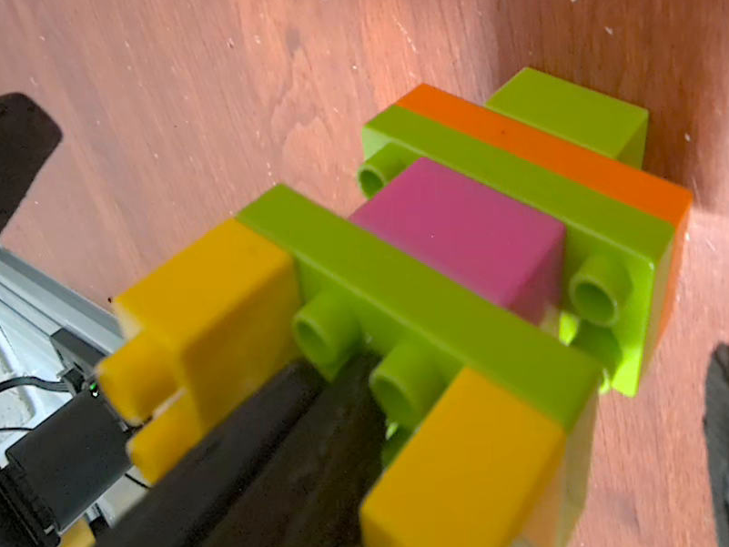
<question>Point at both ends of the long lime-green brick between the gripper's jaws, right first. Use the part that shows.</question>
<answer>[590, 408] and [247, 199]</answer>
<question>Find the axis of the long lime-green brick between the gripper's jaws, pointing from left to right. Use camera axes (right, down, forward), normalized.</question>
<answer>[0.75, 0.45, -0.49]</answer>
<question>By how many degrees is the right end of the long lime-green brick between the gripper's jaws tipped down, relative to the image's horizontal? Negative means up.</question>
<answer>32</answer>
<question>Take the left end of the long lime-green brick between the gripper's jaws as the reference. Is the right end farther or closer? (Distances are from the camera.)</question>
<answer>Closer.</answer>
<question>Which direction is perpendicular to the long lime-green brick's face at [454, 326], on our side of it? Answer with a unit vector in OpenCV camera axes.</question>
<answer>[-0.11, -0.63, -0.77]</answer>
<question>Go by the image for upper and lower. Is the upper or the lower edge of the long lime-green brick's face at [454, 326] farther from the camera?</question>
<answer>The upper edge.</answer>
